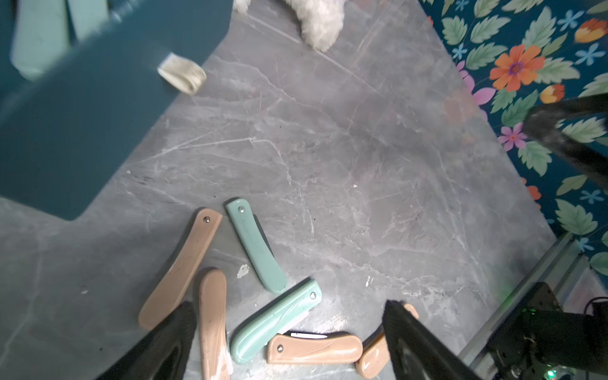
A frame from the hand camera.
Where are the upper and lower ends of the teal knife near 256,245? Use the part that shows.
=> 234,200 and 280,293
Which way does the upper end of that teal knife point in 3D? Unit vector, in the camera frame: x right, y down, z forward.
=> [-0.49, -0.87, 0.09]
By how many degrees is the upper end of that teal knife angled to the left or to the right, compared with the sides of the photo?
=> 26° left.
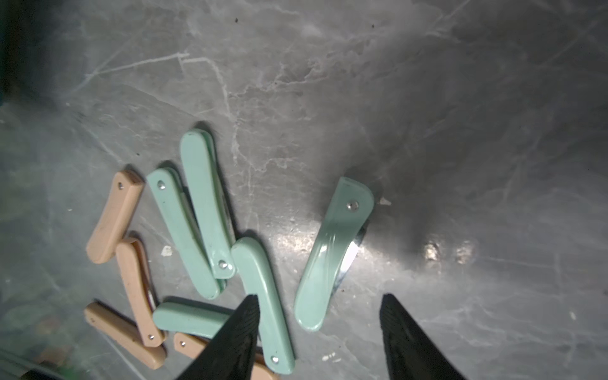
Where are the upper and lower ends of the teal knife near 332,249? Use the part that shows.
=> 359,182 and 302,327
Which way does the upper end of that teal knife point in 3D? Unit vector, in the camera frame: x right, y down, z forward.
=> [0.32, -0.91, -0.28]
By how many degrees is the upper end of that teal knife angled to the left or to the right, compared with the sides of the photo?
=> 21° right.
